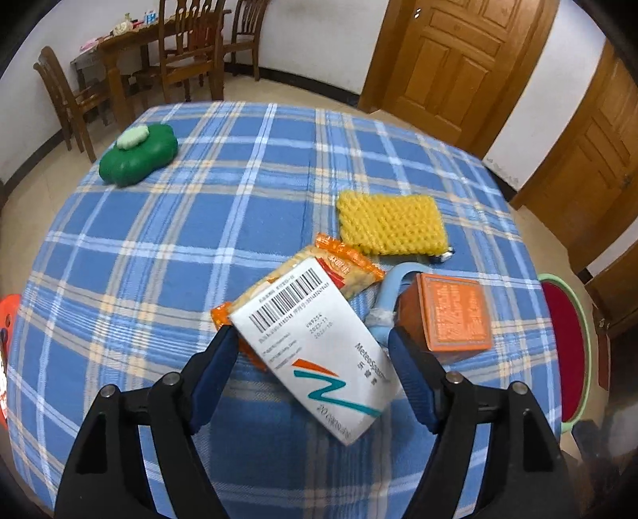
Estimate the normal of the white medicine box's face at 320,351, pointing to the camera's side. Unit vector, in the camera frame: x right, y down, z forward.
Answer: (0.29, -0.25, -0.92)
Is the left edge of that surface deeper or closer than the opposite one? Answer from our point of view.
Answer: Closer.
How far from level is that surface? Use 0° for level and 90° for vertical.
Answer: 18 deg.
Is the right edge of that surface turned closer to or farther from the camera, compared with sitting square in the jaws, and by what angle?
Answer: Farther by 16 deg.
